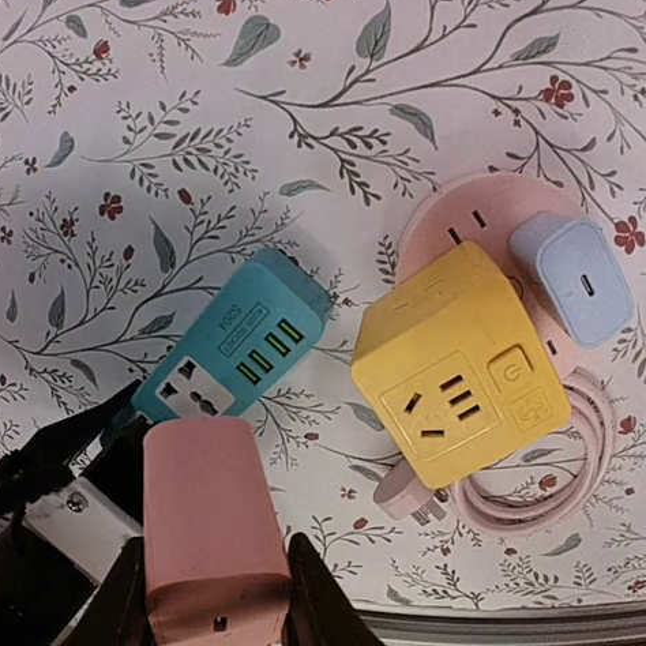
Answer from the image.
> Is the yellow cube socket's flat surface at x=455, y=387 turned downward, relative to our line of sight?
yep
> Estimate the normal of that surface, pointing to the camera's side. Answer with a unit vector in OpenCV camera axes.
x=-0.17, y=0.31, z=-0.94
